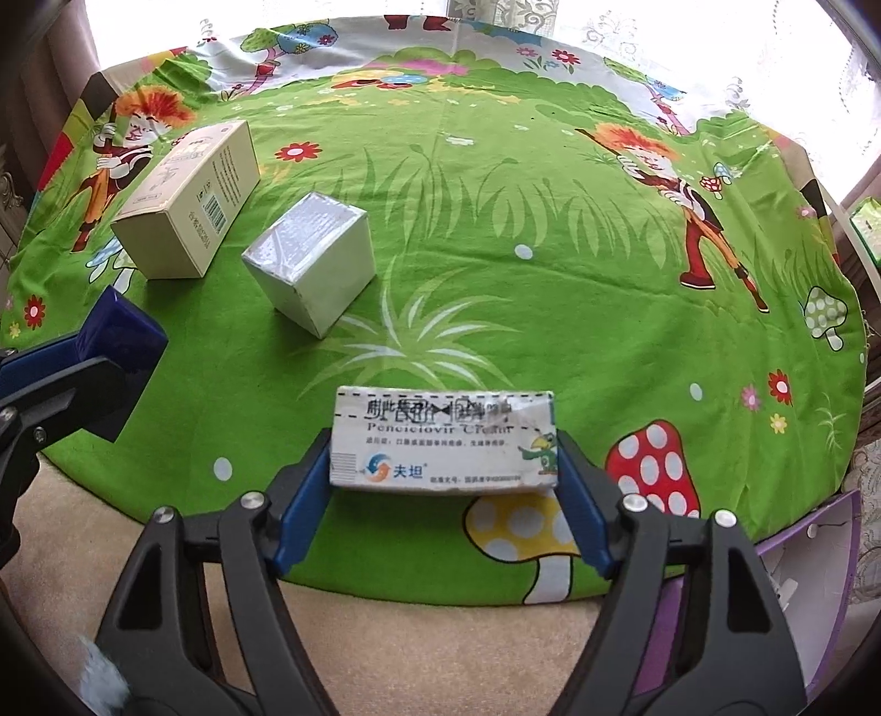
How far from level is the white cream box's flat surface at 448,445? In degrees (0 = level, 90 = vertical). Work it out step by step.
Normal (right, down, forward): [0.05, -0.41, -0.91]
Up: [0.07, -0.43, -0.90]
Result: 2 degrees

